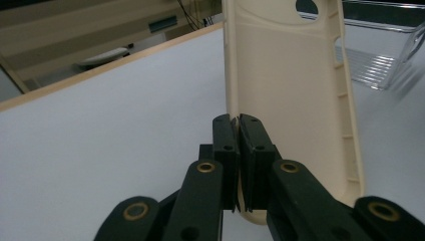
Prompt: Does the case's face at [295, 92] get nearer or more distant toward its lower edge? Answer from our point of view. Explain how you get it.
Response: Normal (right, down, forward): (0.20, -0.23, -0.95)
Result: Nearer.

